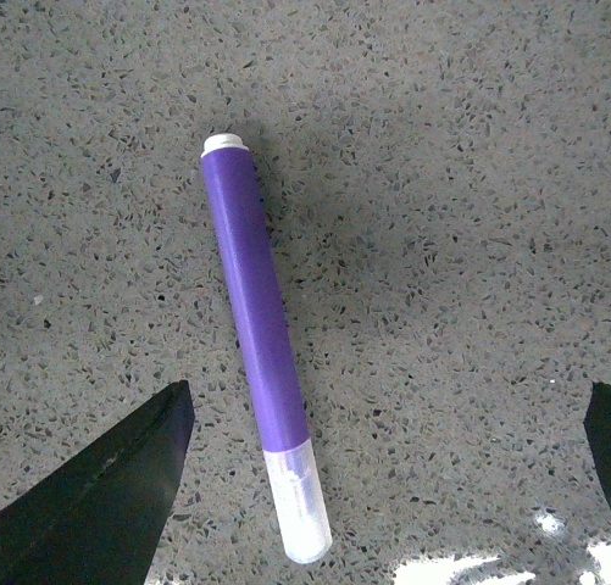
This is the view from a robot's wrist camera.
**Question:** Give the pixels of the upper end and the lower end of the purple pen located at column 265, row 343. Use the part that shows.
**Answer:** column 222, row 133 and column 311, row 562

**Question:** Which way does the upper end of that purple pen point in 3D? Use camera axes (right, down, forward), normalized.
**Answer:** (-0.20, -0.98, 0.02)

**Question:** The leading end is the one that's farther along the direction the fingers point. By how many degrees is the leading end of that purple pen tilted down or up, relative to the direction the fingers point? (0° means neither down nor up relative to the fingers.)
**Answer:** 61° up.

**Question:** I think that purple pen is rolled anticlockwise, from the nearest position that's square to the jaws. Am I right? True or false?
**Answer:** True.

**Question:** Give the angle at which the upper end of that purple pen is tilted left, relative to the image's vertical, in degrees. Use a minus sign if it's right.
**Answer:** 12

